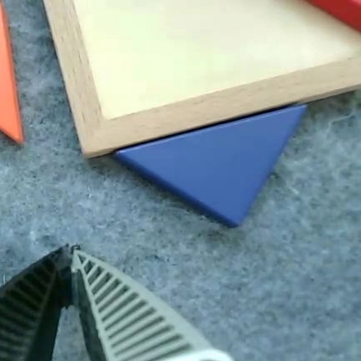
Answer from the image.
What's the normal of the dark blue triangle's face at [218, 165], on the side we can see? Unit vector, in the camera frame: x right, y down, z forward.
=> (0.19, -0.13, -0.97)
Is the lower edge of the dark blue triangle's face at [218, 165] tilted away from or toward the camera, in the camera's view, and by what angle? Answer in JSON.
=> {"direction": "toward", "degrees": 10}
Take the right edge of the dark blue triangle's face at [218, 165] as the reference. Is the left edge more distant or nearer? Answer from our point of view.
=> nearer
